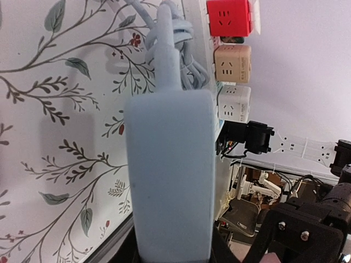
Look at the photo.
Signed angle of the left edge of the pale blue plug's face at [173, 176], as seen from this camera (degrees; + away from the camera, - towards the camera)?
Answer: 5
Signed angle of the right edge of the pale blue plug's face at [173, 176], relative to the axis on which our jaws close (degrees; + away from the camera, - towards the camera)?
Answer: -4
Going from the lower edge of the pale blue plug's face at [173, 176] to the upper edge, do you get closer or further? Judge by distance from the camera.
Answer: closer
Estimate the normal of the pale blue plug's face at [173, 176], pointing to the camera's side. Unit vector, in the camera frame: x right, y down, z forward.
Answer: x=-0.07, y=0.10, z=-0.99
